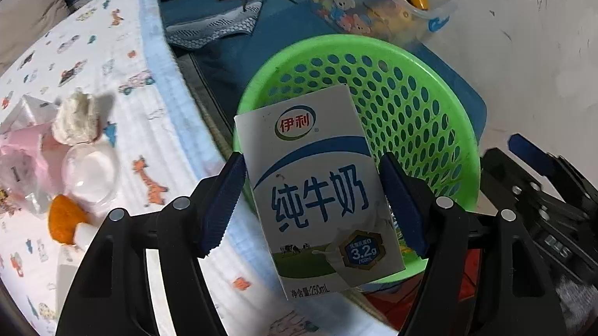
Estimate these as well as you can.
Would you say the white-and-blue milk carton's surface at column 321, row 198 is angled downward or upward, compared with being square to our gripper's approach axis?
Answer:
Up.
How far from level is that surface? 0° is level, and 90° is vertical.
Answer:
16°.
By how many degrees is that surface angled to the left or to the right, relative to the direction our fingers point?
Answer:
7° left.
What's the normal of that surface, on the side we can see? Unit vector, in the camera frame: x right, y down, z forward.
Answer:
x=-0.13, y=-0.12, z=-0.98
